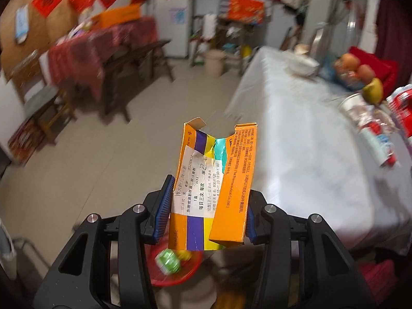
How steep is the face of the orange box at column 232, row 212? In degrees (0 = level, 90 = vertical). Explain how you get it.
Normal (right, down, forward): (-0.54, -0.65, -0.54)
Up: (0.07, -0.61, -0.79)
Result: 38 degrees
